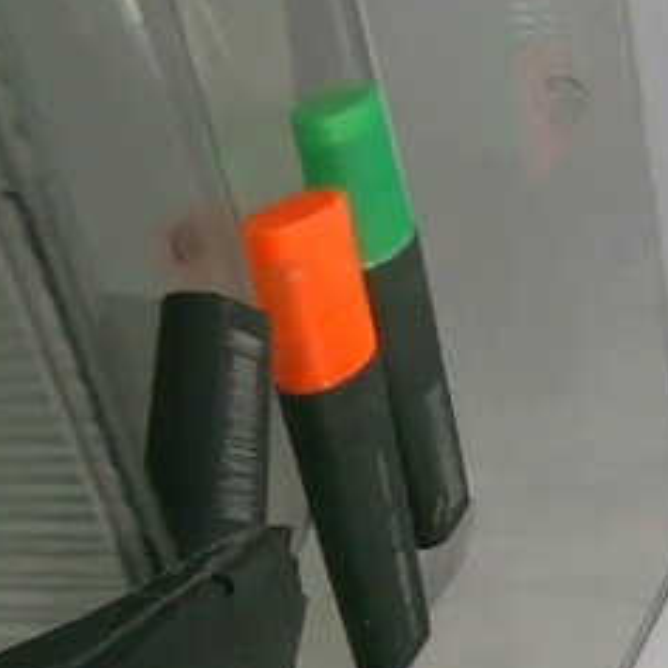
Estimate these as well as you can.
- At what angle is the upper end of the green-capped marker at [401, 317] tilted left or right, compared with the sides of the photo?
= 13° left.
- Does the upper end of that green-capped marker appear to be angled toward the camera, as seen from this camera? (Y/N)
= Y
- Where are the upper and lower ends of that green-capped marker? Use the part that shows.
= [346, 85] and [455, 540]
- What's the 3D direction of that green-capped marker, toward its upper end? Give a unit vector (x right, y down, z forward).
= (-0.23, -0.91, -0.34)
